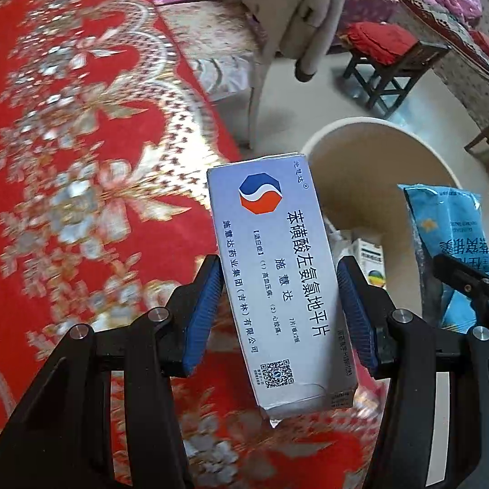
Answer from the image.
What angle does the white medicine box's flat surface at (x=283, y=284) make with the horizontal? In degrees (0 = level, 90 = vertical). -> 13°.
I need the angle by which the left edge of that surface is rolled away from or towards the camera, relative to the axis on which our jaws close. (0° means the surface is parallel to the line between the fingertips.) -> Towards by 1°.
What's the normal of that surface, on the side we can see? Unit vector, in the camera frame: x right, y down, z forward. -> (-0.09, -0.13, -0.99)
